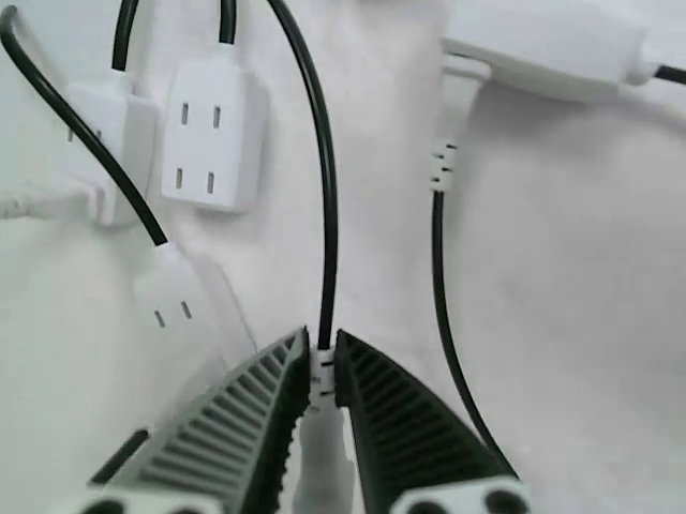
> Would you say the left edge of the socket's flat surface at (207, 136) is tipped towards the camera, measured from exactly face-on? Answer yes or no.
No.
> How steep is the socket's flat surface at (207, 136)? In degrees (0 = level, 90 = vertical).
5 degrees.
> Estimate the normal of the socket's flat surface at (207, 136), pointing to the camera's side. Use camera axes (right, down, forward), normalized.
x=-0.22, y=0.22, z=-0.95
